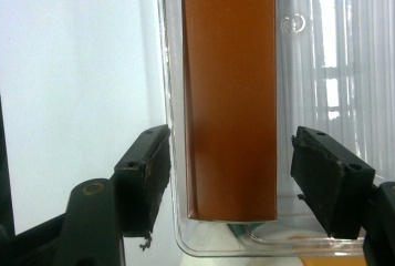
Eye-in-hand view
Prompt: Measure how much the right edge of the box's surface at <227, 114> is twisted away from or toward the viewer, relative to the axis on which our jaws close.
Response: 6° toward

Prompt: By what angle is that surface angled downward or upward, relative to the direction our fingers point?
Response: 13° up

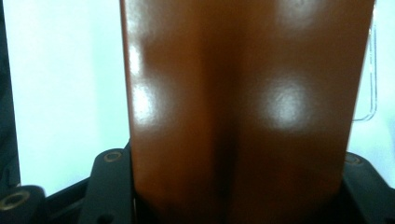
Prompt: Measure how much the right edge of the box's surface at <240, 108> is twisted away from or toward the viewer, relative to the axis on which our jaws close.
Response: 3° toward

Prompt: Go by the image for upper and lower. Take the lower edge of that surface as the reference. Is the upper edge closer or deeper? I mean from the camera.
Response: closer

